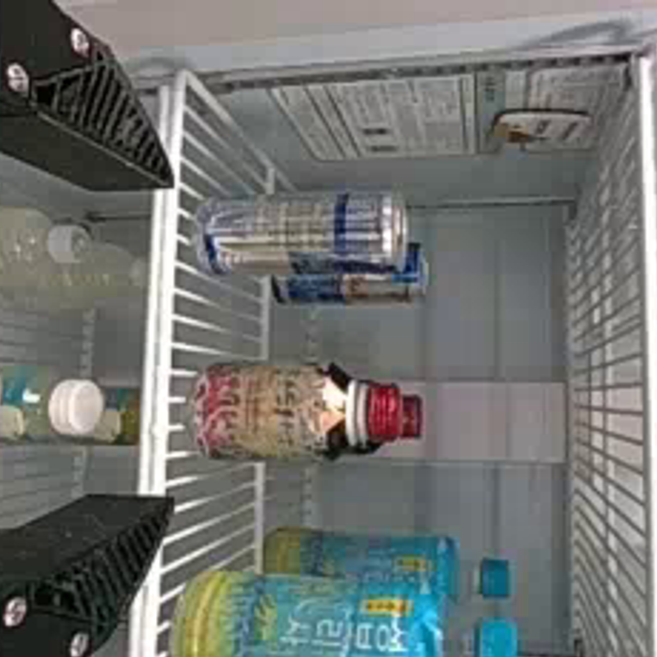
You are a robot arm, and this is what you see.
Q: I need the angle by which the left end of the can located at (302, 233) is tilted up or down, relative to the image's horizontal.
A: Down by 6°.
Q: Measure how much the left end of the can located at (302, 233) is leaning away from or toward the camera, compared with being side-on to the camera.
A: Away by 16°.
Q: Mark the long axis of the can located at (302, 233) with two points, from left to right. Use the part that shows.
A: (196, 244) and (405, 222)
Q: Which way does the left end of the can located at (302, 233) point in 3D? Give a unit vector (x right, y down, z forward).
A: x=-0.97, y=0.08, z=0.24
